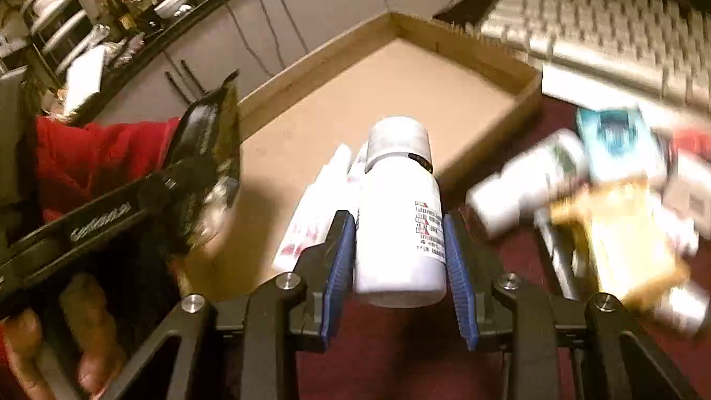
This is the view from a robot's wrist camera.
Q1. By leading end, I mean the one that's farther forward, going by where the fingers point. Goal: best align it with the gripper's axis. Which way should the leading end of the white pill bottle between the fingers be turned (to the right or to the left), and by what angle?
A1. 0°

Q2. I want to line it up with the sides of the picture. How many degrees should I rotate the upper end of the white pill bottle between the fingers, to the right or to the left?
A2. 0°

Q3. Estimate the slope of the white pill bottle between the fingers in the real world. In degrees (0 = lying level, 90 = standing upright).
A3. 7°

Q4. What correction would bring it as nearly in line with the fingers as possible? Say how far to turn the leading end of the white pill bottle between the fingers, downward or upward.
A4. turn it down by 25°

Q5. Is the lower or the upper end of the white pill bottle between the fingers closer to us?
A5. lower

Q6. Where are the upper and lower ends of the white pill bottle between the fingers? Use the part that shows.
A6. (x=398, y=116) and (x=399, y=307)

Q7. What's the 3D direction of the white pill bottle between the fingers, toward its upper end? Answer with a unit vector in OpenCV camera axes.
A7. [0.09, -0.78, 0.62]

